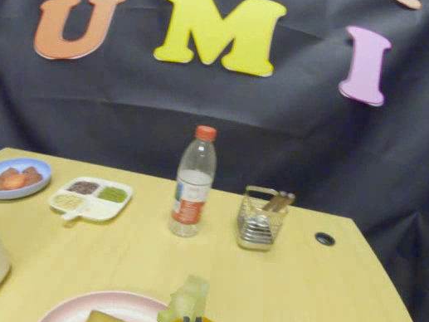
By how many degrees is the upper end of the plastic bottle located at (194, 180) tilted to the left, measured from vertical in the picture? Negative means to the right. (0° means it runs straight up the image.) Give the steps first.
Ends: upper (206, 126); lower (182, 235)
Result: -12
